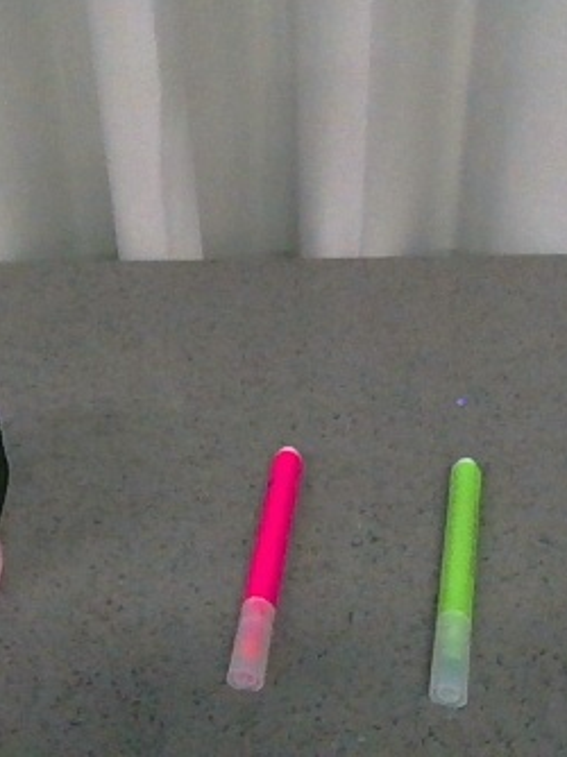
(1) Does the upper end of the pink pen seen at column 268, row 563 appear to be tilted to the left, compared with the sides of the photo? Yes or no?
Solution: No.
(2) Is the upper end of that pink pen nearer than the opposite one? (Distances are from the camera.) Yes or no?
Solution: No.
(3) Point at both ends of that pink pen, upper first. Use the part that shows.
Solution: column 292, row 447 and column 242, row 689
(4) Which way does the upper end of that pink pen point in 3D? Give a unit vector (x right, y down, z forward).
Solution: (0.16, -0.67, 0.73)
